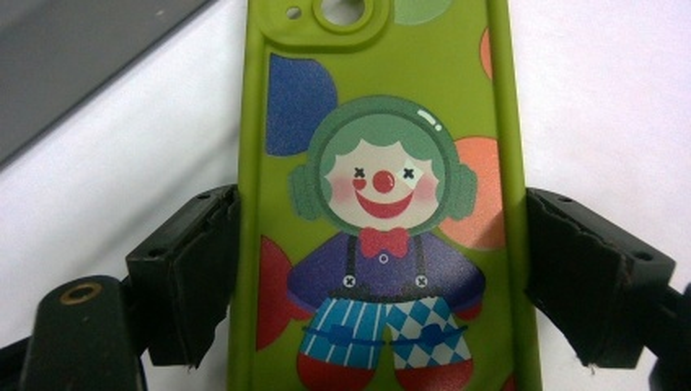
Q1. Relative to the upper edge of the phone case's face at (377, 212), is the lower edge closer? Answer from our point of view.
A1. Yes.

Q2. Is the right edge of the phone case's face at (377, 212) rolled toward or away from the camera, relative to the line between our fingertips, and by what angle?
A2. 0°.

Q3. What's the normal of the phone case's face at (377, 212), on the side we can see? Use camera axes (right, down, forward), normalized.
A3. x=0.00, y=-0.19, z=-0.98

